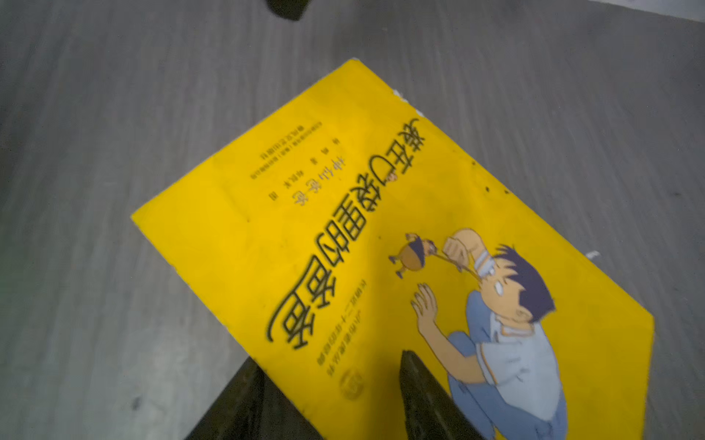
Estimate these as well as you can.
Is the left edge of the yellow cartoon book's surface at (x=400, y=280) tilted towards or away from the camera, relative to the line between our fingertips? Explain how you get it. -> Normal (right, down, forward): (0.25, -0.36, -0.90)
Line between the fingertips: (1.00, 0.00, 0.07)
Result: towards the camera
